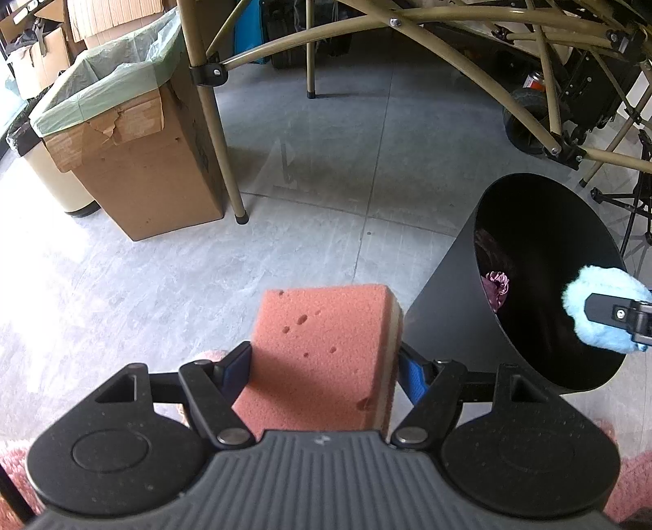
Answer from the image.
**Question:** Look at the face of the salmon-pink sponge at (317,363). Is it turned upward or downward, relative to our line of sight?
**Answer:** upward

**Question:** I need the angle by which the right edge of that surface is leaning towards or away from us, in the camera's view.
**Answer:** towards us by 25°

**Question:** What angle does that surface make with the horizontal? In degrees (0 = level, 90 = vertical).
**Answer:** 25°

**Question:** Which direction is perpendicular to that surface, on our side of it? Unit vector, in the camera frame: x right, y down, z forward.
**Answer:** [-0.38, -0.54, -0.75]

